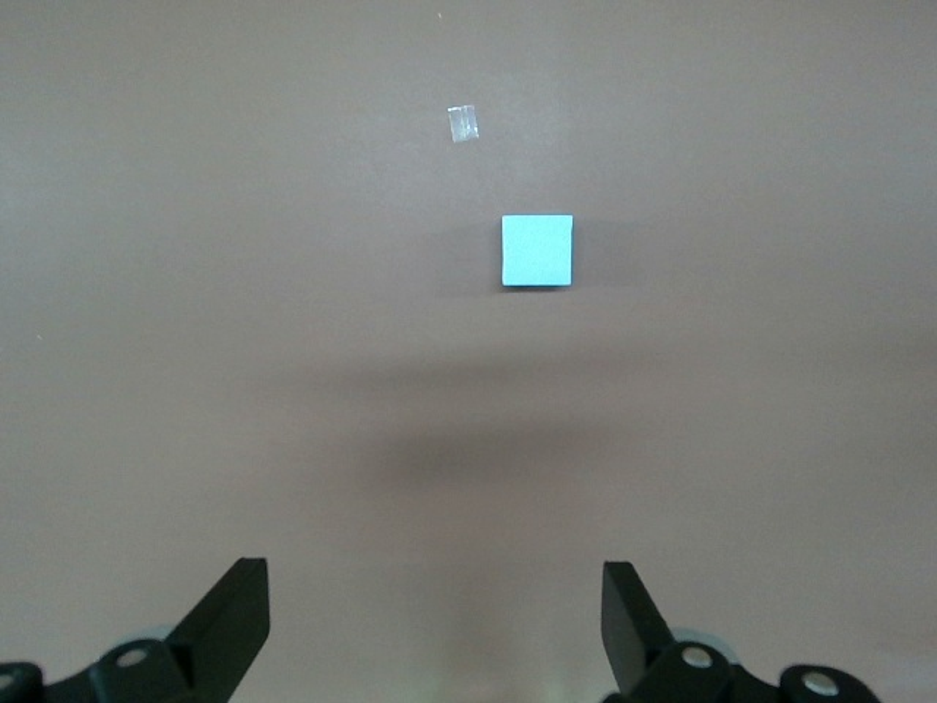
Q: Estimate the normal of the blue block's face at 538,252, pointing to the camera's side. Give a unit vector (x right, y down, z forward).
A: (-0.06, 0.22, -0.97)
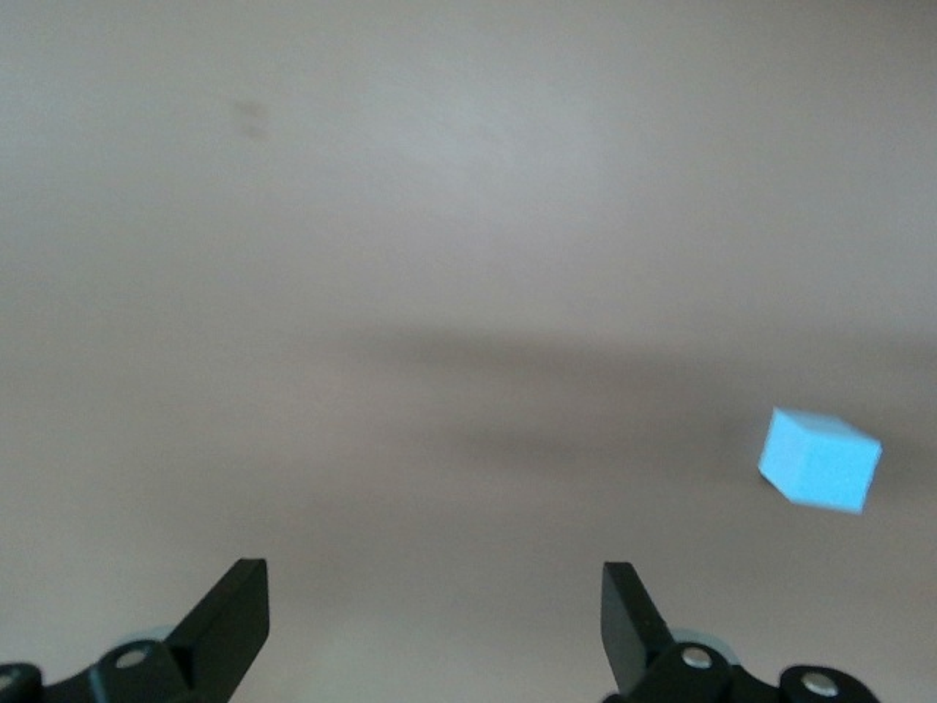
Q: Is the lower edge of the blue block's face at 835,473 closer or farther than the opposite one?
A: farther
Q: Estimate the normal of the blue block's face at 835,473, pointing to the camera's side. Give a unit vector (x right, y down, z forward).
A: (-0.17, 0.18, -0.97)
